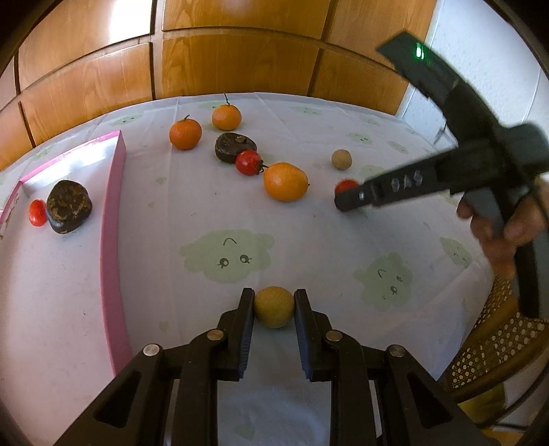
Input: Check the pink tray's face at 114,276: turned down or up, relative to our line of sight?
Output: Up
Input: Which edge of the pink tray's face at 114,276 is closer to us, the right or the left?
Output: Left
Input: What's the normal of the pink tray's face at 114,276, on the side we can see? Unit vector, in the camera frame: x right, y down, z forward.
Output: [0.87, -0.21, 0.45]
